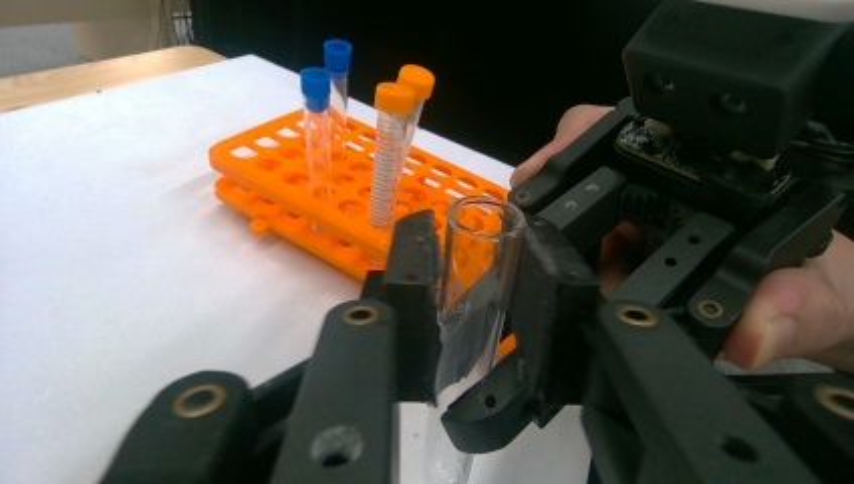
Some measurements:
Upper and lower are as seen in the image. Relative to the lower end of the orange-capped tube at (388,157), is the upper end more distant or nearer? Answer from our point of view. nearer
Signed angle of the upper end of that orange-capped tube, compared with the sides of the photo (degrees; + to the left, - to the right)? -7
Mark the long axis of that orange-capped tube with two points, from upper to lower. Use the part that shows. (397,83) and (379,227)
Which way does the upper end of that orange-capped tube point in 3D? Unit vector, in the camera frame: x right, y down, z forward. x=0.16, y=-0.82, z=-0.55
